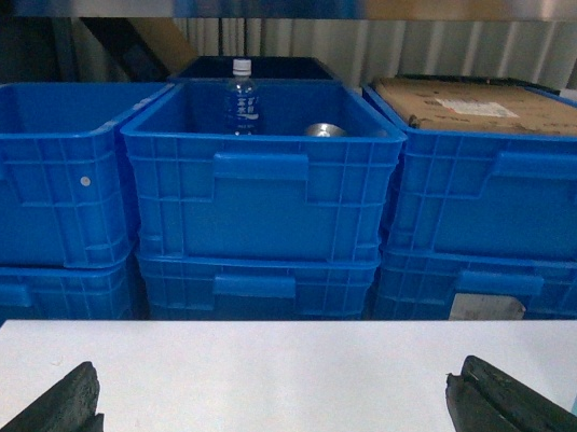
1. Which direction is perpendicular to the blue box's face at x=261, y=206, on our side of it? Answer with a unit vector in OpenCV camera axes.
x=0.04, y=0.45, z=-0.89
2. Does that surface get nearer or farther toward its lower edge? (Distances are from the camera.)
farther
